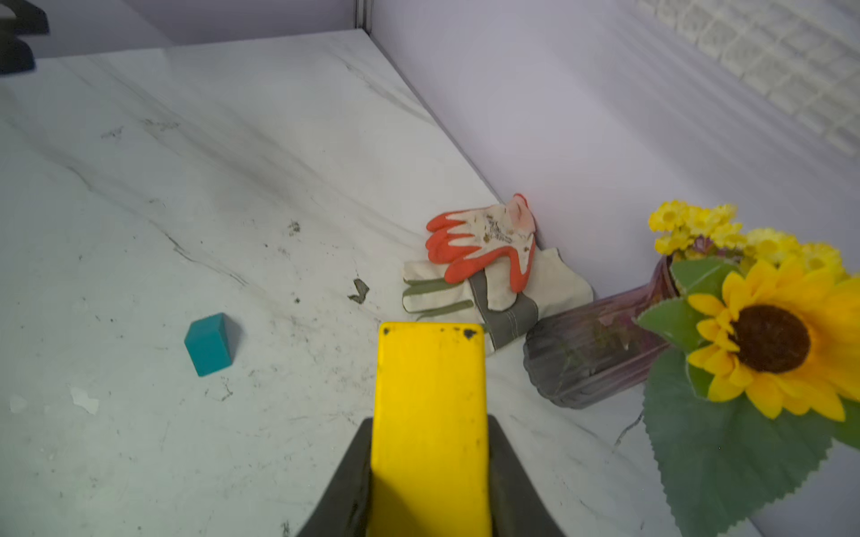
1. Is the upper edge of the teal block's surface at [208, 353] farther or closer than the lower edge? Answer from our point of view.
closer
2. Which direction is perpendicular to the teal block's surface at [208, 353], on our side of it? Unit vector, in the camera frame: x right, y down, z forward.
[0.47, 0.28, -0.84]
